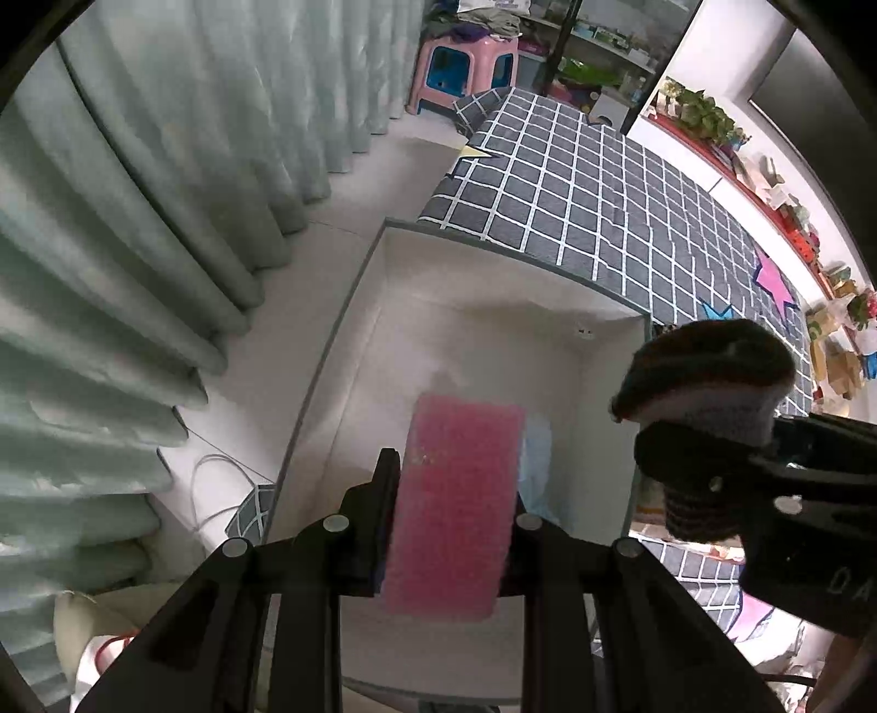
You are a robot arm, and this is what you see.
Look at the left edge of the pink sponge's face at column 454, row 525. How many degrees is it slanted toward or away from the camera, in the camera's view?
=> toward by 4°
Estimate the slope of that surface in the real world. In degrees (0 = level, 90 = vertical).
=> 13°
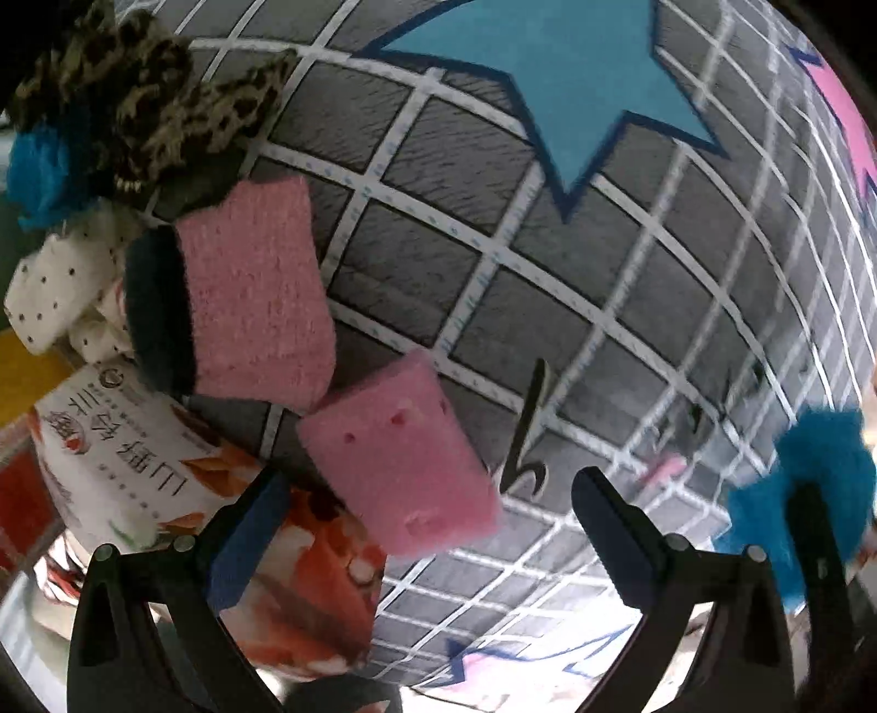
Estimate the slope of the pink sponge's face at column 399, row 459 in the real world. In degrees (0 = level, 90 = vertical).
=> 9°
